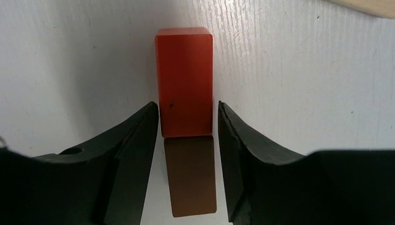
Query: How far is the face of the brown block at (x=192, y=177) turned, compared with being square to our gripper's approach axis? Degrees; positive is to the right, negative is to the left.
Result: 5
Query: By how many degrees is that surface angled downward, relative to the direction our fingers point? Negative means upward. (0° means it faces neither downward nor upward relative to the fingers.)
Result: -34
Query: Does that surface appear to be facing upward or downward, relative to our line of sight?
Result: downward
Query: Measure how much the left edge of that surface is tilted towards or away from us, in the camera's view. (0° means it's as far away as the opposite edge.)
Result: 4 degrees towards us
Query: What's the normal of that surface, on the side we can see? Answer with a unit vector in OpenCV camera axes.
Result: x=0.07, y=0.42, z=-0.91
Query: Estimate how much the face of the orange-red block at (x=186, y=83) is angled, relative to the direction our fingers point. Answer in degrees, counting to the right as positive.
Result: 3
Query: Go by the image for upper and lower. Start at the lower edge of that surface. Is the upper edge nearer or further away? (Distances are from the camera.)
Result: nearer
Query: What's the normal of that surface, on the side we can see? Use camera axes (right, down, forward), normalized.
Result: x=0.05, y=0.40, z=-0.92
